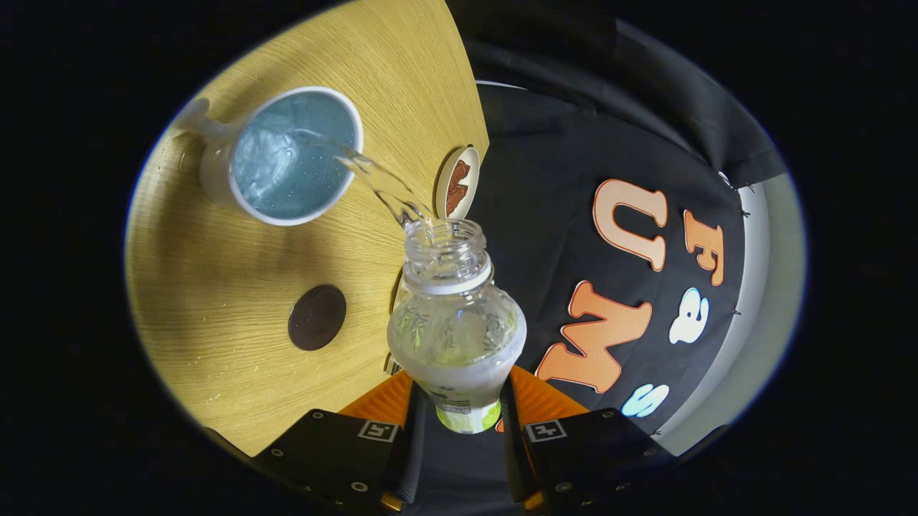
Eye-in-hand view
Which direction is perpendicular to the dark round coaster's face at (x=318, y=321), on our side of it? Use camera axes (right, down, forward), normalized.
x=0.93, y=0.27, z=-0.25
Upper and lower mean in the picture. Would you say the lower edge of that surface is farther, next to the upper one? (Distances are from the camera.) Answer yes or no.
Yes.
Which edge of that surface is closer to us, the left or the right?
Left.
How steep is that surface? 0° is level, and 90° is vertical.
1 deg.
